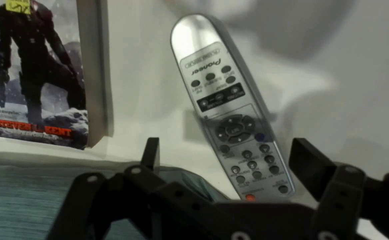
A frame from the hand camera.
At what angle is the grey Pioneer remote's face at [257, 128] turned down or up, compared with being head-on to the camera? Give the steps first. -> Normal (right, down, forward): [-0.12, 0.39, -0.92]
Result: Down by 25°.
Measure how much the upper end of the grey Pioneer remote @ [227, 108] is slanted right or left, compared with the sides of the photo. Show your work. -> Ends: upper [185, 16]; lower [271, 203]
Result: Left by 25°.
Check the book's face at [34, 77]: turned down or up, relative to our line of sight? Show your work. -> Normal (right, down, forward): [-0.12, 0.34, -0.93]
Result: Down.
